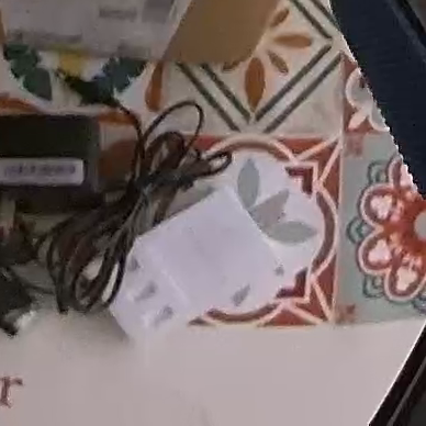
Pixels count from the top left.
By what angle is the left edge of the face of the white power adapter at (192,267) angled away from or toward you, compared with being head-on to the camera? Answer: Toward by 4°
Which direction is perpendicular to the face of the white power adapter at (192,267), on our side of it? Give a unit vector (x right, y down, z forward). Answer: x=0.10, y=-0.03, z=-0.99
